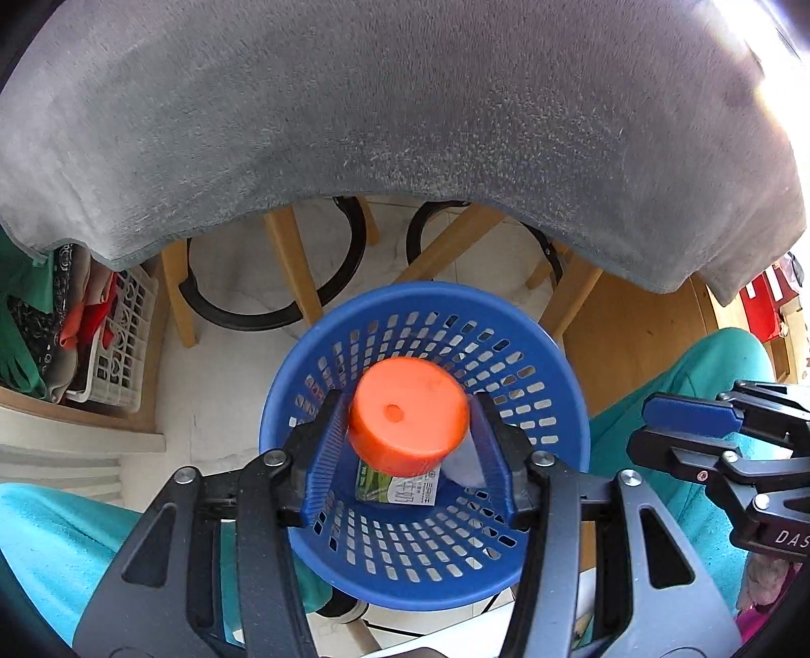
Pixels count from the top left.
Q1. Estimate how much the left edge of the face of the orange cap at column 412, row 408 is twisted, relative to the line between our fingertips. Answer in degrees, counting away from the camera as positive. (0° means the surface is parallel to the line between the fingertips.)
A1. -6

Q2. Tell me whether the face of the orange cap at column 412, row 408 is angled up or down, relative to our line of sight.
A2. up

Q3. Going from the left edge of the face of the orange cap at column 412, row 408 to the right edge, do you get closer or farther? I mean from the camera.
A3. farther

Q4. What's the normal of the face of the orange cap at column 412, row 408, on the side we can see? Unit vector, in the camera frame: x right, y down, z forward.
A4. [0.11, -0.59, -0.80]

